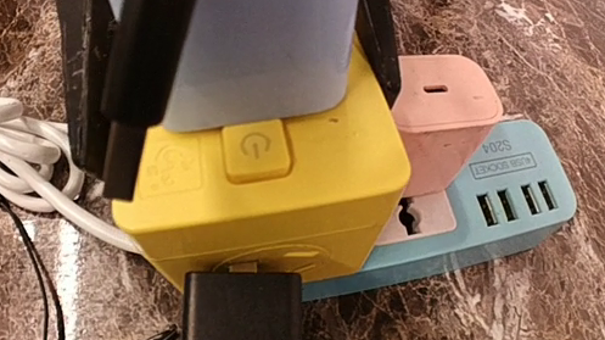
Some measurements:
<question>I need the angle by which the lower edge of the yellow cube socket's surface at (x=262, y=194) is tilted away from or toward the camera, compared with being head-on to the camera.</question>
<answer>21° toward</answer>
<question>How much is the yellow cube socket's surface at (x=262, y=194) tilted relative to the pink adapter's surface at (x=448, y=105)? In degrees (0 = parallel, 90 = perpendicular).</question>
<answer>7°</answer>
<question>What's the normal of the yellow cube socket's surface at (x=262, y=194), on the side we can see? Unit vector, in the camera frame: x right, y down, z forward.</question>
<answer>x=0.05, y=-0.42, z=-0.91</answer>
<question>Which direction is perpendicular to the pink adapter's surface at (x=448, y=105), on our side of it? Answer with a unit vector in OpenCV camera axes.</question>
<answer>x=0.09, y=-0.51, z=-0.85</answer>
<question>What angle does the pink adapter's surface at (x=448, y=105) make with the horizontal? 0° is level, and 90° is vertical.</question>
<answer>2°</answer>
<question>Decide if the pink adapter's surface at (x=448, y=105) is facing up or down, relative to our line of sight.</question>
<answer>up</answer>
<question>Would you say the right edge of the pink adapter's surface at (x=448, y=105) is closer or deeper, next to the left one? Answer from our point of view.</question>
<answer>deeper</answer>
